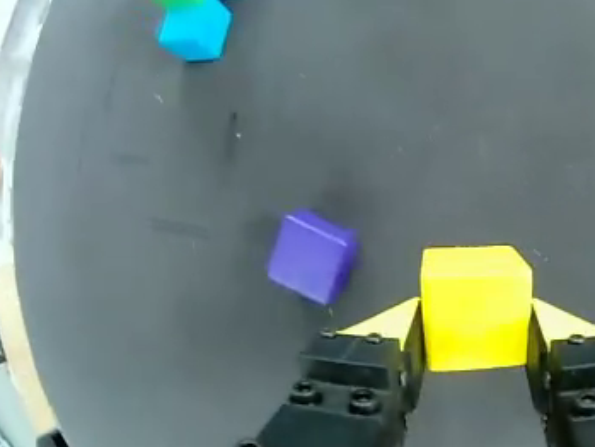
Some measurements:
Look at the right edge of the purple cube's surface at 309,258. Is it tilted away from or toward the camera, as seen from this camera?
Toward.
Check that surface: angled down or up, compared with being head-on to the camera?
Down.
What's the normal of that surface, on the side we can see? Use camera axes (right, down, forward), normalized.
x=-0.36, y=0.09, z=-0.93
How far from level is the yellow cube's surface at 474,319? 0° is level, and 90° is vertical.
4°.
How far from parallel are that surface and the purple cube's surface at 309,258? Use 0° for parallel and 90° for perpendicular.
4°.
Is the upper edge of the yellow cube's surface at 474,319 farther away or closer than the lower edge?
Closer.
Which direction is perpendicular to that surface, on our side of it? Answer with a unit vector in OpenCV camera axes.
x=-0.43, y=0.10, z=-0.90
